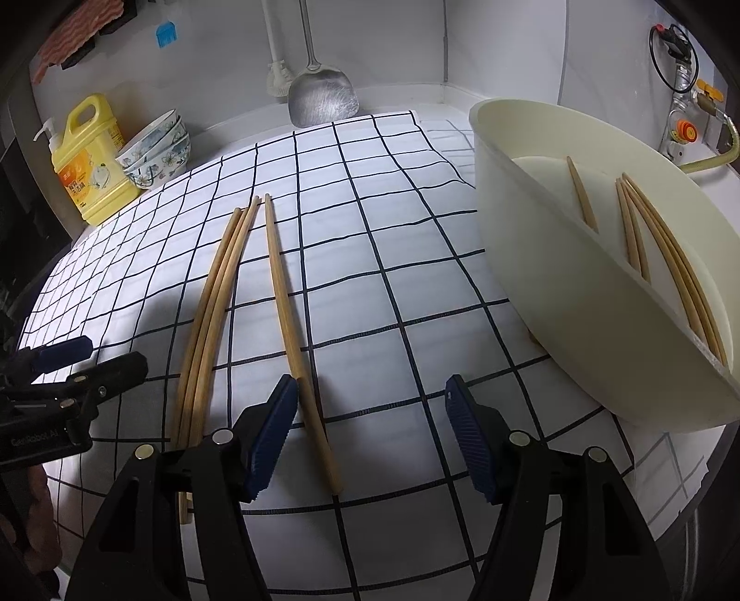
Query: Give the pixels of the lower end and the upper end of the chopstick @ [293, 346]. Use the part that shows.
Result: [338, 494] and [265, 194]
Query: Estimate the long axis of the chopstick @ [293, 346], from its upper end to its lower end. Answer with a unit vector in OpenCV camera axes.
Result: x=0.34, y=0.73, z=-0.59
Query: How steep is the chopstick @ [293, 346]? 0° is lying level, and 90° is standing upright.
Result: 0 degrees.
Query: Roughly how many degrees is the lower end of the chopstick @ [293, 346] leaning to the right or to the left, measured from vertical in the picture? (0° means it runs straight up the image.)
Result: To the right by 14 degrees.
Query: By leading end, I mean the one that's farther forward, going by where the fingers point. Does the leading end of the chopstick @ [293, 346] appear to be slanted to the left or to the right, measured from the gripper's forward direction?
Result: To the left.
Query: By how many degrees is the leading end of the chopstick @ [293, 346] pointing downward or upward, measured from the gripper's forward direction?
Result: Upward by 39 degrees.
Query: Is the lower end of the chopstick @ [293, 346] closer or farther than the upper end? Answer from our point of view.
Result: Closer.
